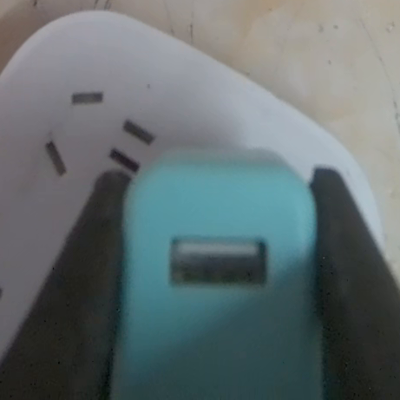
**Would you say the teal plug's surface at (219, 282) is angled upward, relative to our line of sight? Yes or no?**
no

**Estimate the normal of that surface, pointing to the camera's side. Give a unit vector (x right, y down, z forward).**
[-0.01, 0.19, -0.98]

